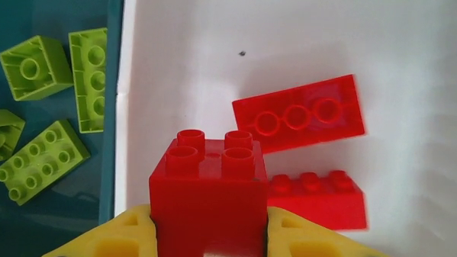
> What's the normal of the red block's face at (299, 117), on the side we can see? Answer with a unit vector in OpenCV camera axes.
(-0.15, 0.18, -0.97)
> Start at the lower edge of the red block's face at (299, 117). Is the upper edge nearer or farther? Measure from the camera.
nearer
